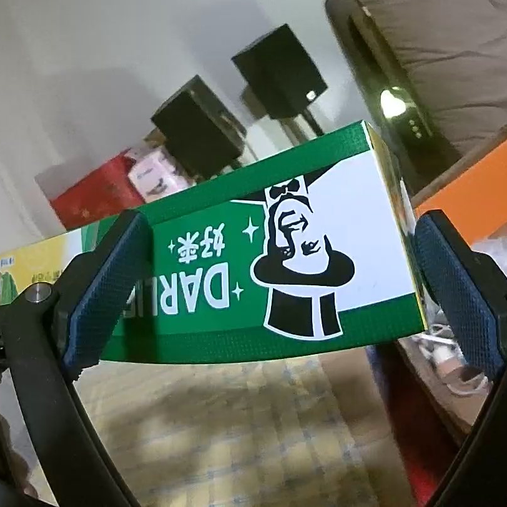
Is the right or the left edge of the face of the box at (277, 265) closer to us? The right edge.
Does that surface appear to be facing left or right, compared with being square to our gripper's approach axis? Left.
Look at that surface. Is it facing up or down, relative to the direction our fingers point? Up.
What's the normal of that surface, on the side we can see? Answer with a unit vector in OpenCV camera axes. [-0.49, -0.01, -0.87]
